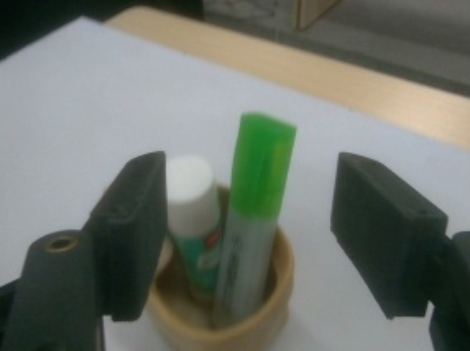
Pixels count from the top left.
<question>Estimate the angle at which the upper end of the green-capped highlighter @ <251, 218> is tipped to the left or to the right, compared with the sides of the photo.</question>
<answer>10° right</answer>
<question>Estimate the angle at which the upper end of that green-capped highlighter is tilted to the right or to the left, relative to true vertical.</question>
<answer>12° right</answer>
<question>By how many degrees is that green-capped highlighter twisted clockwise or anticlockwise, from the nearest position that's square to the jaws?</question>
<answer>7° clockwise</answer>
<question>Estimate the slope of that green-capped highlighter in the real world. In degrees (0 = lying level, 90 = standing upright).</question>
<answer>59°</answer>
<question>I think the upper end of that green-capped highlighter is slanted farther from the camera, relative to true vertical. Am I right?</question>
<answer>Yes</answer>
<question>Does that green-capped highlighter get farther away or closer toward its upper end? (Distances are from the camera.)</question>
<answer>Closer</answer>
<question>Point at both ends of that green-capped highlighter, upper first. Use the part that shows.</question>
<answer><269, 115> and <232, 330></answer>
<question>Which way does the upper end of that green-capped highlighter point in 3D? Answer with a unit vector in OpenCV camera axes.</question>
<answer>x=0.14, y=-0.93, z=-0.35</answer>
